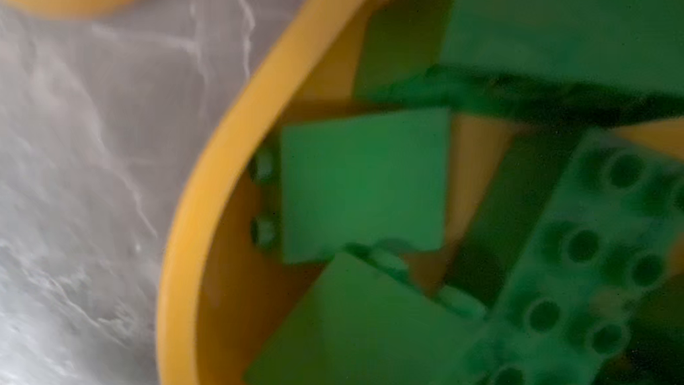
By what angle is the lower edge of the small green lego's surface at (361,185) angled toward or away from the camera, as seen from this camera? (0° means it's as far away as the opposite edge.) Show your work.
Normal (right, down, forward): [0.46, 0.05, -0.89]
Result: away from the camera by 3 degrees
